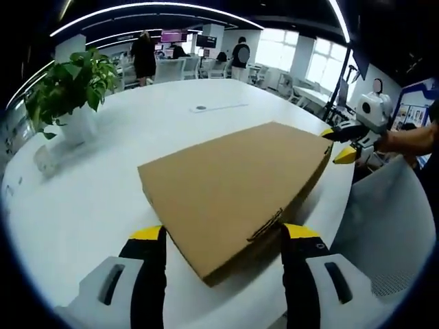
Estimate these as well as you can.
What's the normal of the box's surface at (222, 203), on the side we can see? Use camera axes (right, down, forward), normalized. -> (-0.05, -0.80, -0.60)
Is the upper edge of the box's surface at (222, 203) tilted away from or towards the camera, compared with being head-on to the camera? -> away from the camera
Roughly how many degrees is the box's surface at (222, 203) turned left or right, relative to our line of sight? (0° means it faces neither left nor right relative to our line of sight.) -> left by 3 deg
